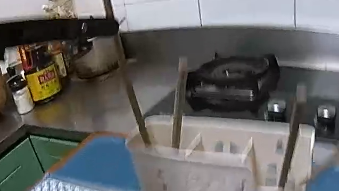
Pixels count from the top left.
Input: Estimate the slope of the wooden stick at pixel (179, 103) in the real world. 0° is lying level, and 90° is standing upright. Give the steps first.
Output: Ends: lower (174, 149); upper (184, 57)
Axis, upper to lower (right, down, forward): (-0.05, 0.78, 0.62)
Up: (-0.18, -0.92, -0.35)
Result: 68°
